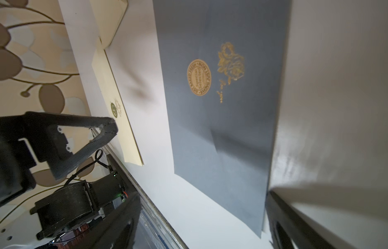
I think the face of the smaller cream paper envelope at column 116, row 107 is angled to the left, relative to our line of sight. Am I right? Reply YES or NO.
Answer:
YES
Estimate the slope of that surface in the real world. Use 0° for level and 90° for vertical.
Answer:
0 deg
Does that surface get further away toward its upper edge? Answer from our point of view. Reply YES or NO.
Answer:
NO
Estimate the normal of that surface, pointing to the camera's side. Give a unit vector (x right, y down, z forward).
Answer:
[-0.70, 0.29, -0.65]
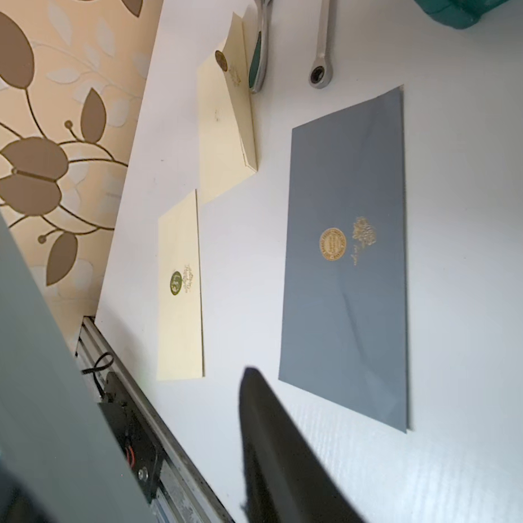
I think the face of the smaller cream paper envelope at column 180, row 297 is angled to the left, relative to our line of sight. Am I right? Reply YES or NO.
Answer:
YES
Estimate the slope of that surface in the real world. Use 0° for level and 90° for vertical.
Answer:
0 deg
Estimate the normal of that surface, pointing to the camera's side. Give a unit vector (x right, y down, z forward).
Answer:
[-0.75, -0.12, -0.65]
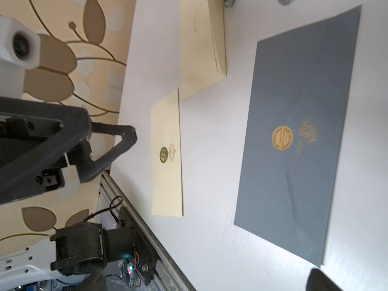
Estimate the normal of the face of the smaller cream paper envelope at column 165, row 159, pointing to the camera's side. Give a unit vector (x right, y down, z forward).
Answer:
[-0.79, -0.10, -0.61]
